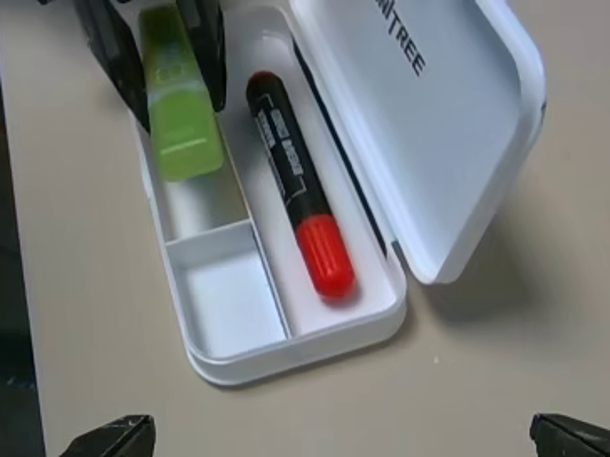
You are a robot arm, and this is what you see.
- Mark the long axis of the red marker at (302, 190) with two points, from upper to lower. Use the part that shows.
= (260, 72) and (339, 298)
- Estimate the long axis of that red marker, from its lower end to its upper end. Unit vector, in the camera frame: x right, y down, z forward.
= [-0.26, -0.73, 0.64]
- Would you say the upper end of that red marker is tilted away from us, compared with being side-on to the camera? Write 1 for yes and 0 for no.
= 1
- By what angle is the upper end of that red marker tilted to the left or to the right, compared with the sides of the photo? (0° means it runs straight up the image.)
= Left by 19°.
